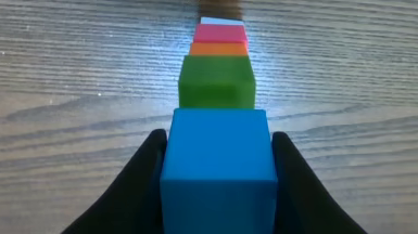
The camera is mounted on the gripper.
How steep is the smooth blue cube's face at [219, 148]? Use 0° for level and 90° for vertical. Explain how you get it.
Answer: Normal (right, down, forward): x=-0.01, y=-0.77, z=-0.64
Up: x=-0.01, y=0.48, z=-0.88
Result: 79 degrees
